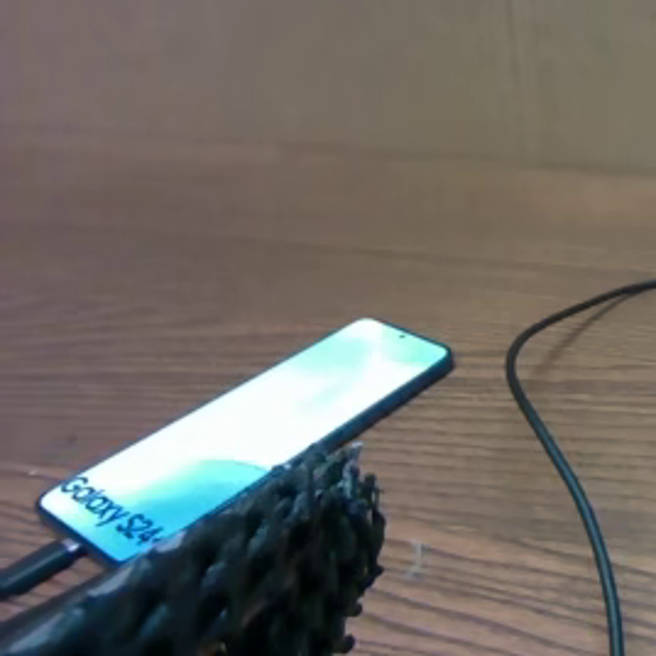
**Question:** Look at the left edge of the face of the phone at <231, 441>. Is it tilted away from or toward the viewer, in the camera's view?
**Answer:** away

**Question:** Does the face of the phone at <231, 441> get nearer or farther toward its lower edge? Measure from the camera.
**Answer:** nearer

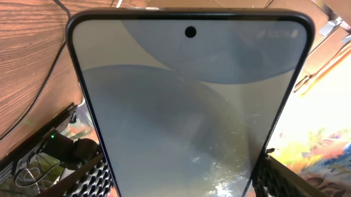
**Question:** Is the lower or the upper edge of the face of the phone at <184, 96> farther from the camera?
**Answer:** lower

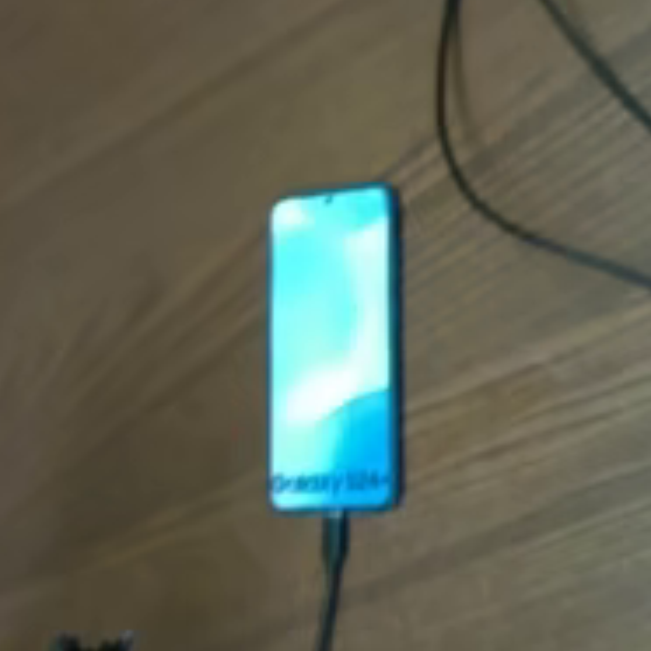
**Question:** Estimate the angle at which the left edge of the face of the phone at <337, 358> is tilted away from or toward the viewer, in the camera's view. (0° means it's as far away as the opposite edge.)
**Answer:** 39° away

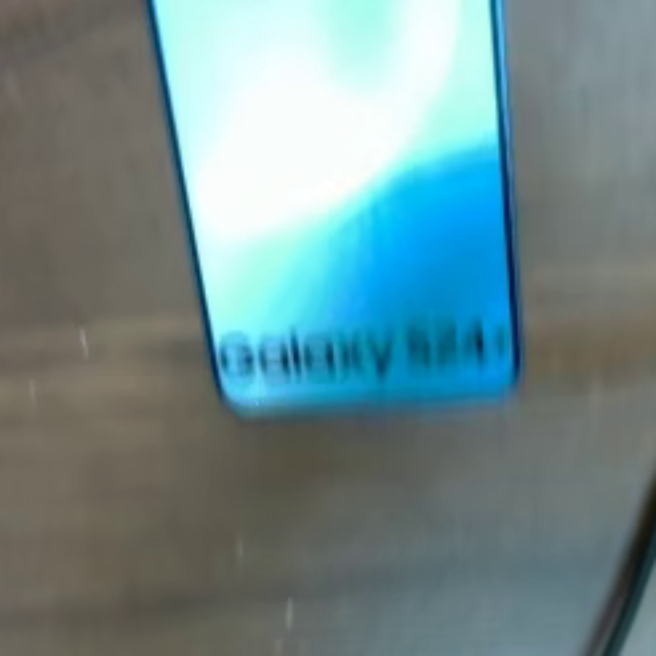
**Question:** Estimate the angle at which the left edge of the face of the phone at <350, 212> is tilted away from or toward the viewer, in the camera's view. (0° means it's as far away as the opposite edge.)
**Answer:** 11° away

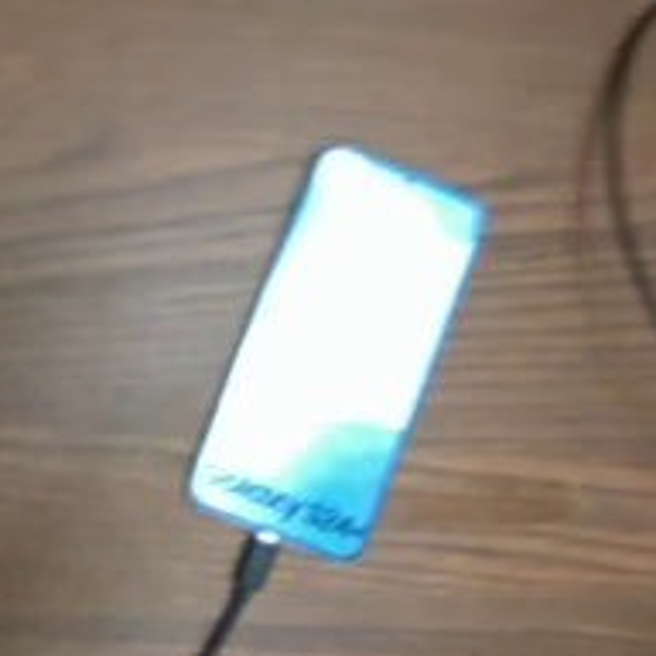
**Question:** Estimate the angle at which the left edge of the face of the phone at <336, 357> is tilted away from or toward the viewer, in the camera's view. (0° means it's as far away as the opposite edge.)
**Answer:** 14° toward

